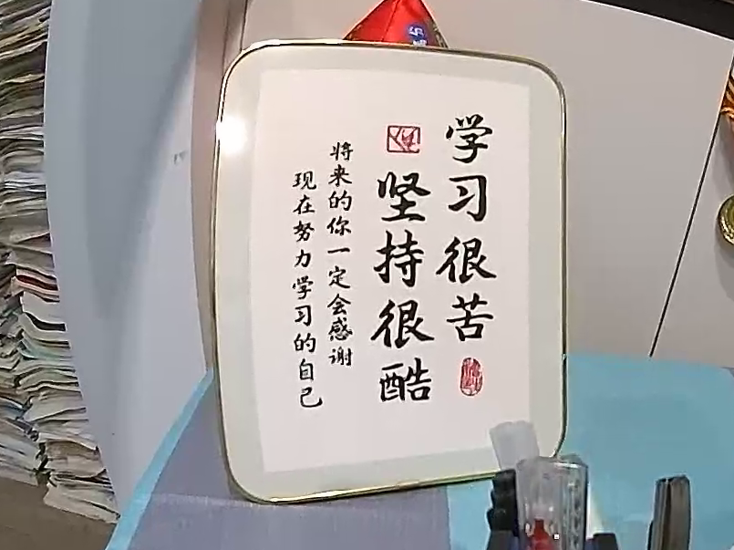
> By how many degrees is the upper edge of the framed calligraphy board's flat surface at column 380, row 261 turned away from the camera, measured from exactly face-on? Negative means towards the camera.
5
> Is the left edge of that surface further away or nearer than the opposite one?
Nearer.
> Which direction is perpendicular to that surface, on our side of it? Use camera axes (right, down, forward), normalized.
(0.13, -0.06, -0.99)
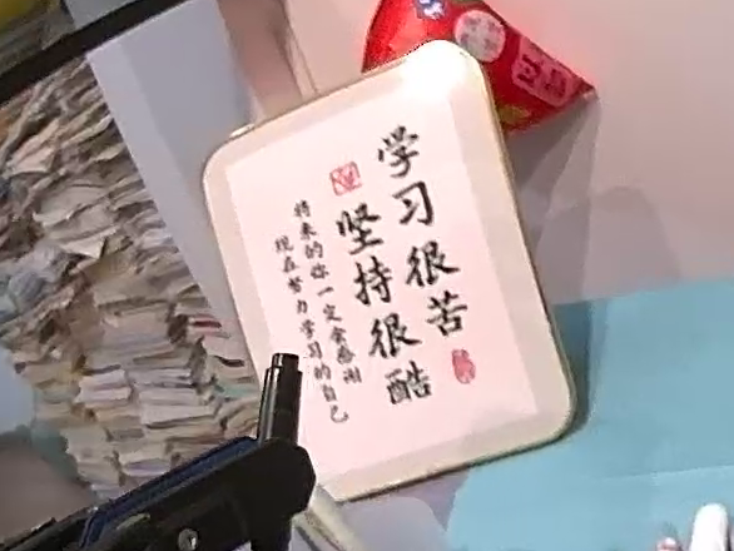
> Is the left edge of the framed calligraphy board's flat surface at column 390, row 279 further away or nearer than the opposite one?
Further away.
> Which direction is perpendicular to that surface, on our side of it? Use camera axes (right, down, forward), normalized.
(-0.36, 0.06, -0.93)
